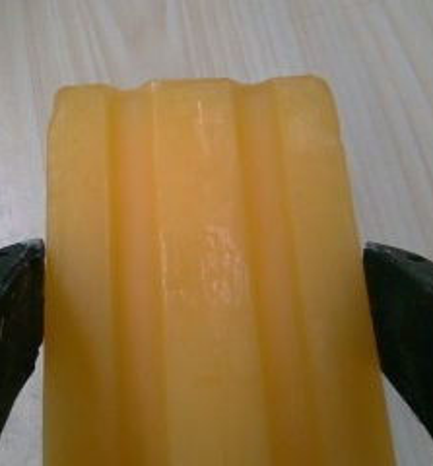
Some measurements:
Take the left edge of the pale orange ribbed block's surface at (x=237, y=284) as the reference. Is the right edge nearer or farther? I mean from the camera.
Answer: farther
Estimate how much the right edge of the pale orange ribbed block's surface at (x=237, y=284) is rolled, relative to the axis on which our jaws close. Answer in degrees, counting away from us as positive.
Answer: 0
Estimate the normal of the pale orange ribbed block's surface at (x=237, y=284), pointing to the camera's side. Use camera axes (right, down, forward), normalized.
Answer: x=0.14, y=-0.23, z=-0.96
